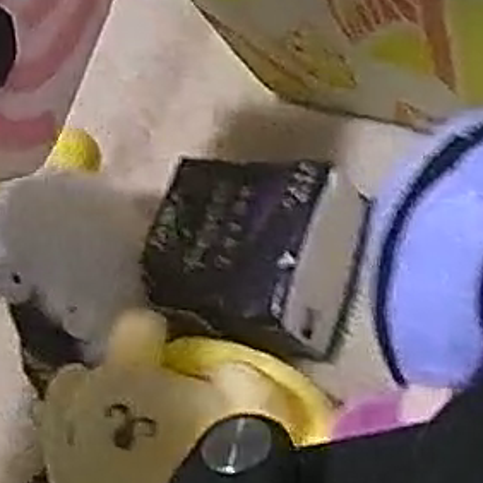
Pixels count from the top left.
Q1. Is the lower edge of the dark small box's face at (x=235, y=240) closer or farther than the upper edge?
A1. closer

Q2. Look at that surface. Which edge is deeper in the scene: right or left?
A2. left

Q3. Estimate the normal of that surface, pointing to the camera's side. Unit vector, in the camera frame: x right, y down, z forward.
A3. [-0.65, -0.42, -0.63]

